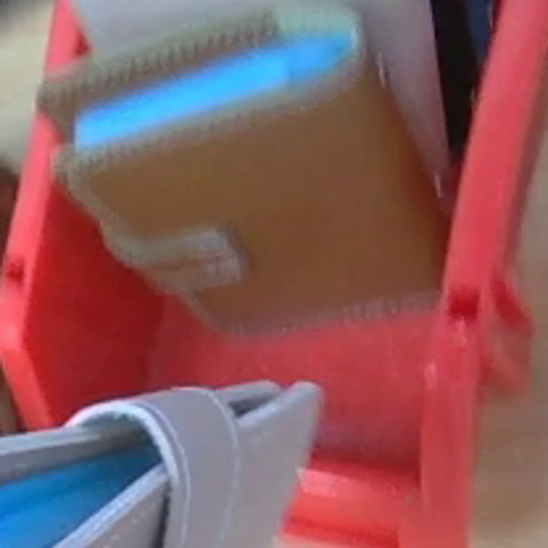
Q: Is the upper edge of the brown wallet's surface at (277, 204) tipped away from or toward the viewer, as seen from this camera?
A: Toward the viewer
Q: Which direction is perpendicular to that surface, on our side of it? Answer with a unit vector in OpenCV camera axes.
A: [0.01, 0.86, -0.51]
